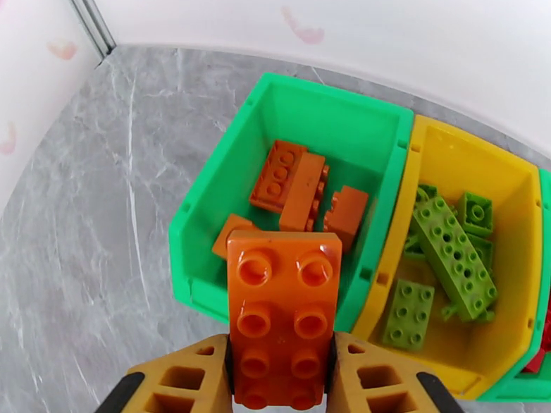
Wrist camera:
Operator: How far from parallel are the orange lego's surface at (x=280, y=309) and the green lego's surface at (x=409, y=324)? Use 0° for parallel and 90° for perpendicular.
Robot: 26°.
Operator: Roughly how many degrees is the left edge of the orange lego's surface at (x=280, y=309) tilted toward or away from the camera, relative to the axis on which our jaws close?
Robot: 0°.
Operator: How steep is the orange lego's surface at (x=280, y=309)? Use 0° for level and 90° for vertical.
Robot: 27°.
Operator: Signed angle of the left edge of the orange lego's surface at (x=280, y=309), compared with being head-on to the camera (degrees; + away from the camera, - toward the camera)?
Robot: -1
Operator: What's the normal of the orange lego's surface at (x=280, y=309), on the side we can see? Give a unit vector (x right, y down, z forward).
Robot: [0.00, 0.04, -1.00]
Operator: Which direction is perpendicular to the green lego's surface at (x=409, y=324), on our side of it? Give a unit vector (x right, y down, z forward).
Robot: [-0.09, -0.40, -0.91]
